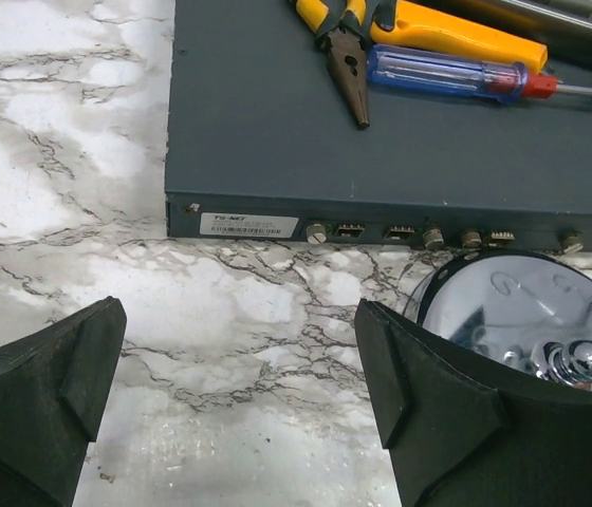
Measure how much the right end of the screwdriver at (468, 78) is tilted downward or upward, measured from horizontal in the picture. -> Downward by 7 degrees
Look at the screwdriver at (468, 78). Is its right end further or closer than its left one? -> Further
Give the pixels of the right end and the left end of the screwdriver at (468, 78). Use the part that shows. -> (591, 93) and (365, 65)
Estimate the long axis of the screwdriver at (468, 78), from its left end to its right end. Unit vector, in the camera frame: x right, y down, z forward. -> [0.97, 0.06, 0.22]
